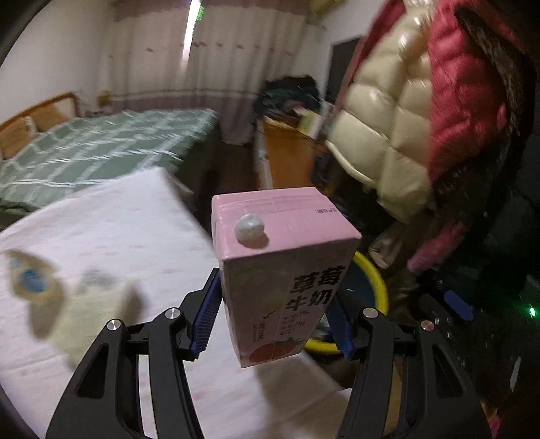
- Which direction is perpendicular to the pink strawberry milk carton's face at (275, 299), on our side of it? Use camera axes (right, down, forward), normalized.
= x=0.26, y=0.56, z=-0.79
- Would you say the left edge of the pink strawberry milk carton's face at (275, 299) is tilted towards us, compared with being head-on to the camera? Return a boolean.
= true
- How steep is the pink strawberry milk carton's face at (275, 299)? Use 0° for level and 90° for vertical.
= 84 degrees
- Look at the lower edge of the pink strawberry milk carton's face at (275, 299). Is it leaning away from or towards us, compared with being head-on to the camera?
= away
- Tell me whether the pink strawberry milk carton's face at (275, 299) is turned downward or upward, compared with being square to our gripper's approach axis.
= down
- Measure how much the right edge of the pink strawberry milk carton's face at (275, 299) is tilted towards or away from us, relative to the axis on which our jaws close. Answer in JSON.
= {"direction": "away", "degrees": 15}
